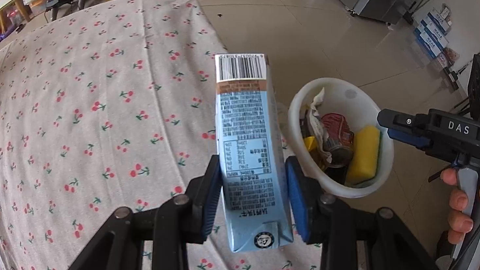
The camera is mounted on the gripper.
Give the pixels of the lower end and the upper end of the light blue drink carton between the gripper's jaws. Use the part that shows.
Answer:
[262, 250] and [242, 52]
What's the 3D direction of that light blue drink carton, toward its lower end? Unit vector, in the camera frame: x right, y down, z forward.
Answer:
(0.09, 0.98, -0.16)
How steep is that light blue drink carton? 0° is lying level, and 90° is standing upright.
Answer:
12°
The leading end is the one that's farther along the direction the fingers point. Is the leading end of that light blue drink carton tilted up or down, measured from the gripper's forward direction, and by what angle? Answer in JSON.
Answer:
{"direction": "up", "degrees": 59}
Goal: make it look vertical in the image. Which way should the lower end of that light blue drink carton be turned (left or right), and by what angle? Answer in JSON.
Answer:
{"turn": "left", "degrees": 6}
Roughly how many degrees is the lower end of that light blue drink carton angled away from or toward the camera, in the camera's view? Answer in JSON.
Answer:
{"direction": "toward", "degrees": 5}
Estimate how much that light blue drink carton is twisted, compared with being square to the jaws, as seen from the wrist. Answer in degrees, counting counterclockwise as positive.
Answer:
7
